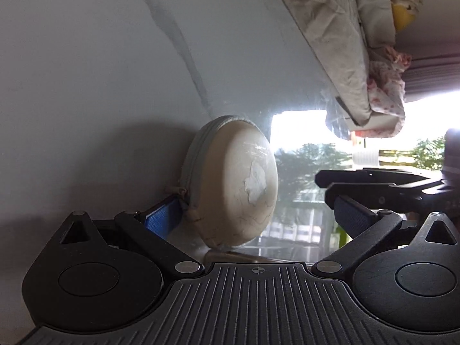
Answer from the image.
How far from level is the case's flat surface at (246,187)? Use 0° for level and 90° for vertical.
3°
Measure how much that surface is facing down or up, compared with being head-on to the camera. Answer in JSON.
{"direction": "down", "degrees": 4}
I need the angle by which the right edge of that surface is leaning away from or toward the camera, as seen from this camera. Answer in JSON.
{"direction": "away", "degrees": 53}
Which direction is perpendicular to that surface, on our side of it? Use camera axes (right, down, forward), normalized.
(0.76, 0.01, -0.65)
